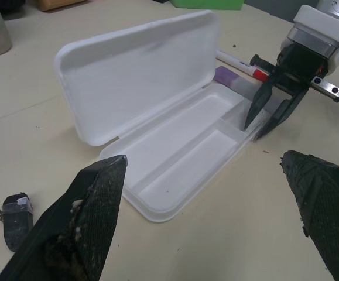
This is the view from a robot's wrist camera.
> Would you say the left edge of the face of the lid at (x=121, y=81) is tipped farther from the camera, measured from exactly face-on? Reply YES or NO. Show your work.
Normal (right, down, forward): [0.78, 0.39, -0.48]
Result: NO
